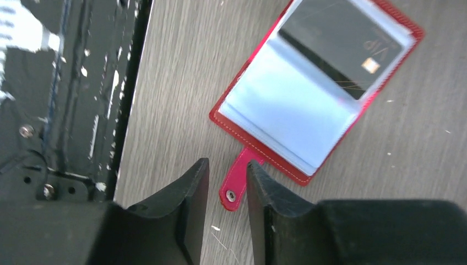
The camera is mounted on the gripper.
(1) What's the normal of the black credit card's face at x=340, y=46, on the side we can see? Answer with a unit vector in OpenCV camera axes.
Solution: [0.02, 0.04, -1.00]
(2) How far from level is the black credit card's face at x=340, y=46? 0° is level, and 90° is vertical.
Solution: 3 degrees
